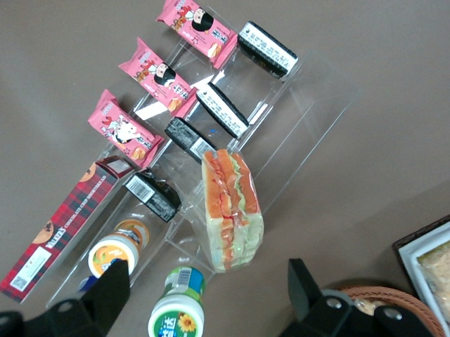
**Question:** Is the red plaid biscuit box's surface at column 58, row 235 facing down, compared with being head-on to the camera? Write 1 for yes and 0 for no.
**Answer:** 1

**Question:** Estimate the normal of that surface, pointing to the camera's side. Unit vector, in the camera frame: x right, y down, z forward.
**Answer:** [0.04, 0.16, -0.99]

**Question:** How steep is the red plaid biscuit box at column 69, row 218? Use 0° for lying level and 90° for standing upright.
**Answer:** 0 degrees.

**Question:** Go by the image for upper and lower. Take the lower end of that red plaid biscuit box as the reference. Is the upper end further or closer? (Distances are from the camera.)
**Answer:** Closer.

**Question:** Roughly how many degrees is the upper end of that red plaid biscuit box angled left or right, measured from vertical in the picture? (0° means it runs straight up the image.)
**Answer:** 39 degrees right.

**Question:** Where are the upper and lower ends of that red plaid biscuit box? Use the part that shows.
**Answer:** column 117, row 156 and column 6, row 296

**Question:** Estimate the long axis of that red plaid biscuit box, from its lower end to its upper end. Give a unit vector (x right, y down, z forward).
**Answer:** [0.64, -0.76, -0.10]

